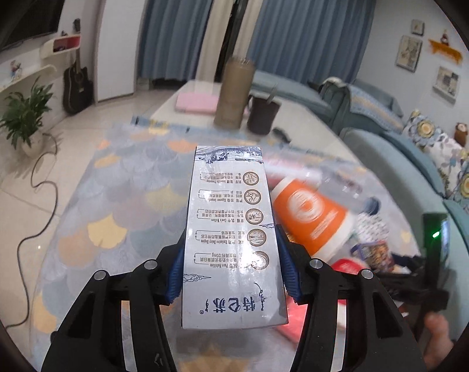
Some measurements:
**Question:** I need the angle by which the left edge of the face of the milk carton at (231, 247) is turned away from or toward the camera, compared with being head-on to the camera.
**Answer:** toward by 4°

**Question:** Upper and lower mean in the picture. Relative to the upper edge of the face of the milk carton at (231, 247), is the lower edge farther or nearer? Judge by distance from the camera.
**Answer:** nearer

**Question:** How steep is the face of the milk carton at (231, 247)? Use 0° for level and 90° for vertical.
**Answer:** 14°

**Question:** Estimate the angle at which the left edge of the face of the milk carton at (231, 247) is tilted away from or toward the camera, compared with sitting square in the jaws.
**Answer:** toward by 4°

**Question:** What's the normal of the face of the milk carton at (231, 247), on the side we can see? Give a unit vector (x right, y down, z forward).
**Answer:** (0.08, -0.60, -0.80)

